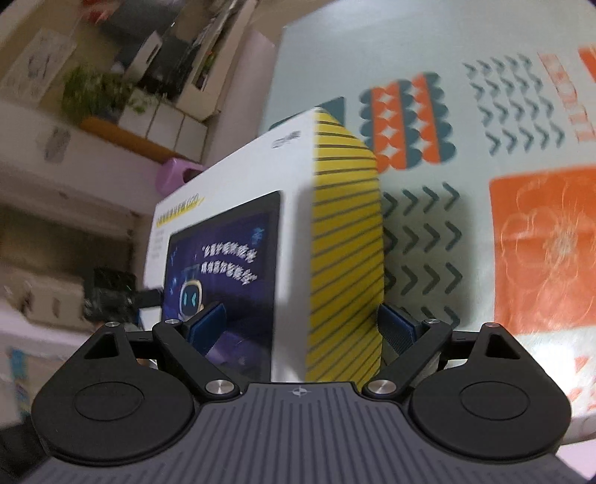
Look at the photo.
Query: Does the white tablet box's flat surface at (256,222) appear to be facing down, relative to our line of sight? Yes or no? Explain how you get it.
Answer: Normal (right, down, forward): (-0.67, -0.22, -0.71)
Result: no
